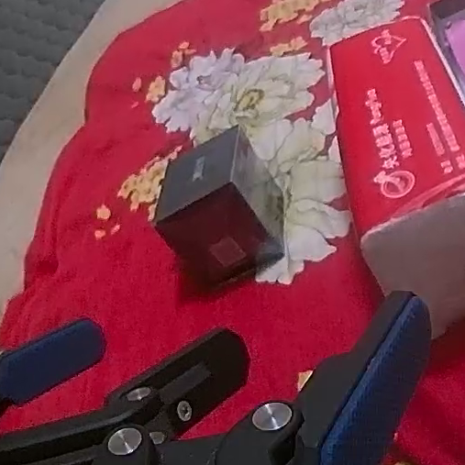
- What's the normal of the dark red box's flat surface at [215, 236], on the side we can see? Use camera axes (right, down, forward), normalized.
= [-0.08, 0.62, -0.78]
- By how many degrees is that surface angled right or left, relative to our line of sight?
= Left by 8 degrees
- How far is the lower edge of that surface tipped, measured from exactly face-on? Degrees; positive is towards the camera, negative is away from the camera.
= -39
